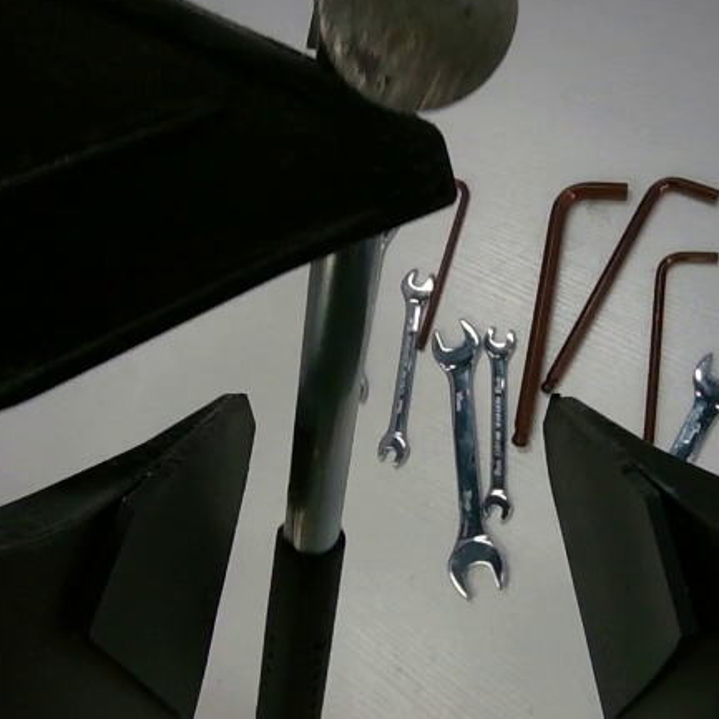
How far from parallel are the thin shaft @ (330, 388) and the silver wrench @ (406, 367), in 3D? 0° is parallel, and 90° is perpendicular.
38 deg.
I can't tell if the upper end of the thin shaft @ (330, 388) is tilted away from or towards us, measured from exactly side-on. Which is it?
Towards.
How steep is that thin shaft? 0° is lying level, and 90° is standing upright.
34 deg.
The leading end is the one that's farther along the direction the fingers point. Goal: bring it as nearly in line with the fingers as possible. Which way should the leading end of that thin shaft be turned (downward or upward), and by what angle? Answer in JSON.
{"turn": "down", "degrees": 66}
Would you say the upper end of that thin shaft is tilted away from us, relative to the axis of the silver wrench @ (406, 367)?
No.
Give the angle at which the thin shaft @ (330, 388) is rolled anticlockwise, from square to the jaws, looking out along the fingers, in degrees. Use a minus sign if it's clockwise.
-10
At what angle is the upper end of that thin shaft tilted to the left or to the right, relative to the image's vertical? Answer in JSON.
{"direction": "right", "degrees": 7}
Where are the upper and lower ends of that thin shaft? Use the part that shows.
(349, 232) and (312, 553)
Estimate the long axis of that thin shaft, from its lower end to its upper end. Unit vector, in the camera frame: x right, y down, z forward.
(0.12, -0.87, -0.48)
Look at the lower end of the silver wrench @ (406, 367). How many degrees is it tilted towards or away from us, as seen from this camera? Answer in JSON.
{"direction": "towards", "degrees": 9}
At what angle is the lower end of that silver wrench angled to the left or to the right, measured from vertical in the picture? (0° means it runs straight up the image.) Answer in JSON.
{"direction": "left", "degrees": 8}
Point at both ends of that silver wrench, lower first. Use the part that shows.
(392, 465) and (421, 270)
